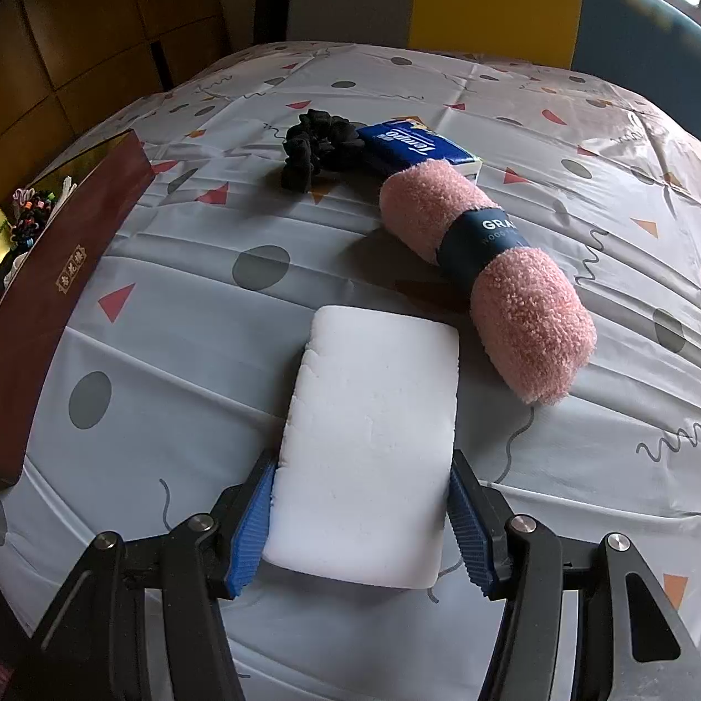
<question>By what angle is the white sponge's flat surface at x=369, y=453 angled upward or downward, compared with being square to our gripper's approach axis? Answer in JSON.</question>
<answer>{"direction": "up", "degrees": 40}</answer>
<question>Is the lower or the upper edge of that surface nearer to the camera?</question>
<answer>lower</answer>
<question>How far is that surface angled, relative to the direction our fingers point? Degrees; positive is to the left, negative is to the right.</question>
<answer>0</answer>
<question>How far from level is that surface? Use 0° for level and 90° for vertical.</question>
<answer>2°</answer>
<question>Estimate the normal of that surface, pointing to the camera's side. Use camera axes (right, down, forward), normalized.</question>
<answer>x=-0.02, y=-0.46, z=-0.89</answer>
